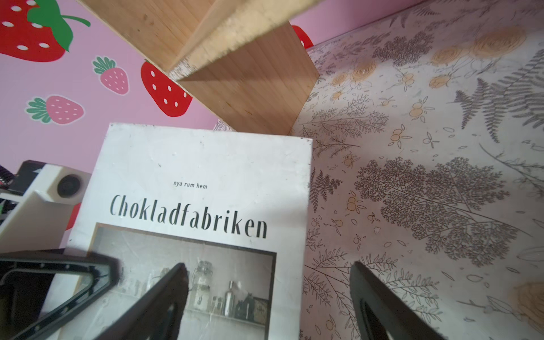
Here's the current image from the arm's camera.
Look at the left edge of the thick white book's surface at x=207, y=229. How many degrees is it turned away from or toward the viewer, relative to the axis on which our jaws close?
10° away

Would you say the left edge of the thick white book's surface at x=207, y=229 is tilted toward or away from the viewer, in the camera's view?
Away

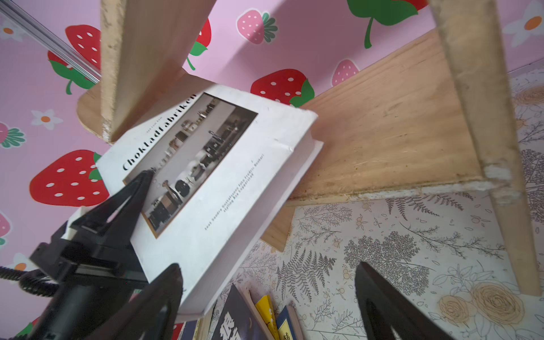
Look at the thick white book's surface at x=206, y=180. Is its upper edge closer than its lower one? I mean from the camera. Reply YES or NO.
NO

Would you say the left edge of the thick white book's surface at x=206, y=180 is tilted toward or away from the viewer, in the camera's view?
Away

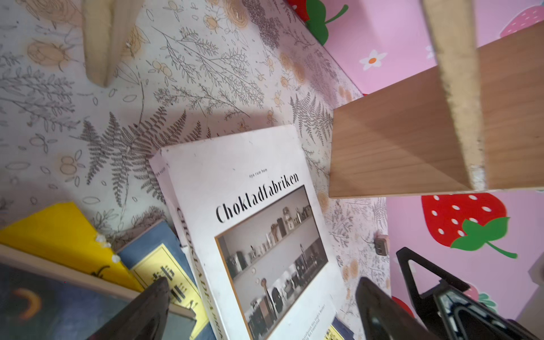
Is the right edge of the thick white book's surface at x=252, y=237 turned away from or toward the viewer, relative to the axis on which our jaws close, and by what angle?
40° away

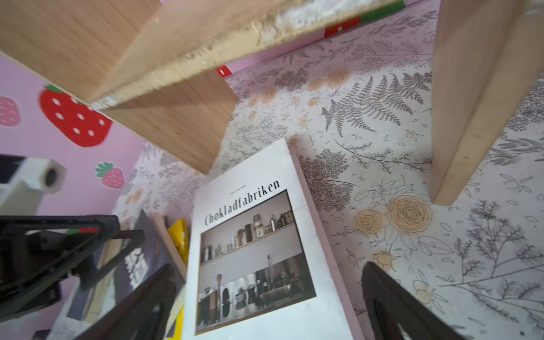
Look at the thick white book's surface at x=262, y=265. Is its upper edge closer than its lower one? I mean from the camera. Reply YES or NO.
NO

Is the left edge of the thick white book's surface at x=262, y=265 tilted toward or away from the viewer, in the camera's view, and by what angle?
32° away

